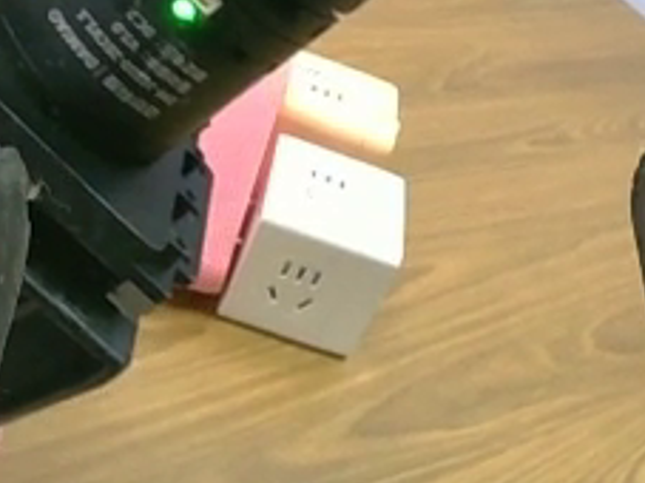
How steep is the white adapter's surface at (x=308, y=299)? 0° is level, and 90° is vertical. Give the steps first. Normal (right, down, forward): x=-0.07, y=0.61, z=-0.79
Up: x=0.36, y=-0.71, z=-0.60
Result: 89°
